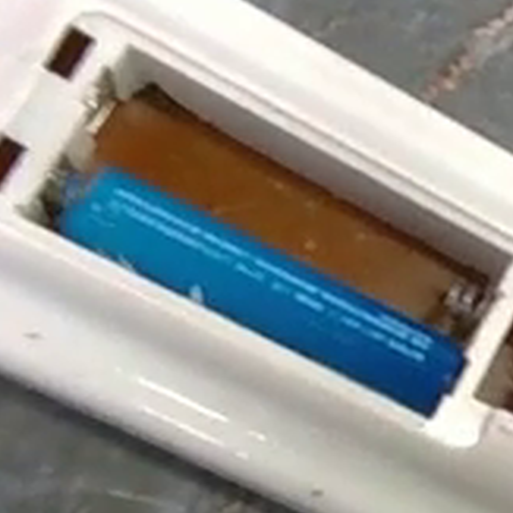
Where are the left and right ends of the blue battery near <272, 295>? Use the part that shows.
<70, 191> and <453, 387>

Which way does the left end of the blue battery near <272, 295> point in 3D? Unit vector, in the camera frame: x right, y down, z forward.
x=-0.88, y=-0.47, z=0.05

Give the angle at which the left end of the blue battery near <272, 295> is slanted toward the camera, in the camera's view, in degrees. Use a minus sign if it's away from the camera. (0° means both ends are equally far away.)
-1

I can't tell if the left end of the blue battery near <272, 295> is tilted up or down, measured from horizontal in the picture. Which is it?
Up.

